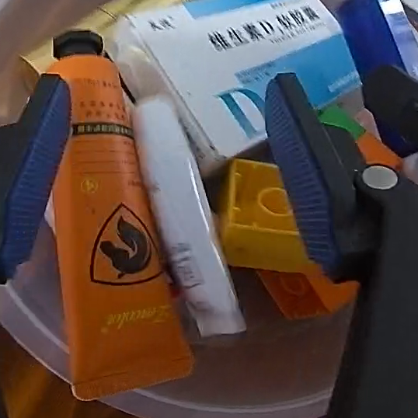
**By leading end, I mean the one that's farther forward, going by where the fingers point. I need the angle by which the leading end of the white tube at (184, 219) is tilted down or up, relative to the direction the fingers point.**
30° up

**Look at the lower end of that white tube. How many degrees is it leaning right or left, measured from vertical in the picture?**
16° right

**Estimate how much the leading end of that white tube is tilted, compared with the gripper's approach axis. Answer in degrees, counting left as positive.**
15

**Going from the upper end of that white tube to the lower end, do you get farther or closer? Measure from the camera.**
Closer

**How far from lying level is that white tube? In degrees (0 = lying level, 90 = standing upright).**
3°

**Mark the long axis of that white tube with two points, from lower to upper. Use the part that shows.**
(218, 339) and (151, 97)

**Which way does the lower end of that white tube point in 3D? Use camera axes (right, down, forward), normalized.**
[0.28, 0.93, -0.23]

